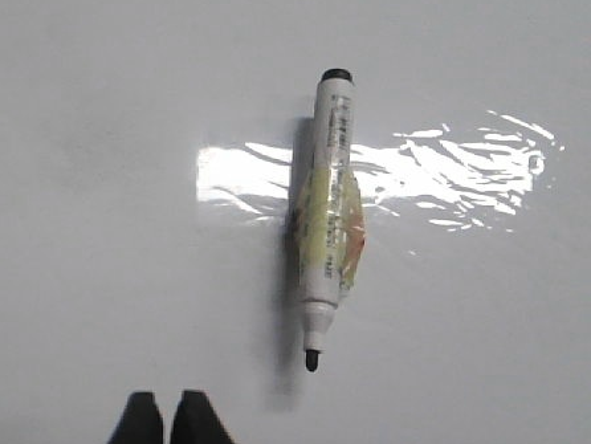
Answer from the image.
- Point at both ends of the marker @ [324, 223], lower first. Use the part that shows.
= [313, 371] and [337, 69]
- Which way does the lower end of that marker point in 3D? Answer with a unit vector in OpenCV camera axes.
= x=-0.08, y=0.92, z=-0.38
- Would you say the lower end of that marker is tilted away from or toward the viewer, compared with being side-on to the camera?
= toward
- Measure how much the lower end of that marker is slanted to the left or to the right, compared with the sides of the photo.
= left by 5°
